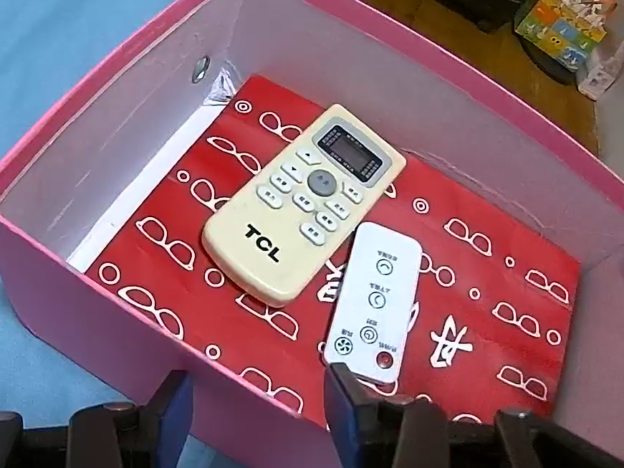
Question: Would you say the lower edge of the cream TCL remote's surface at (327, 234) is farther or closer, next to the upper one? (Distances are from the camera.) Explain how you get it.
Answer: Normal (right, down, forward): (0.27, -0.40, -0.88)
Result: Closer.

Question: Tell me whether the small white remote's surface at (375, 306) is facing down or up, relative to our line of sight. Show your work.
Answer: Normal (right, down, forward): (0.27, -0.45, -0.85)
Result: Up.

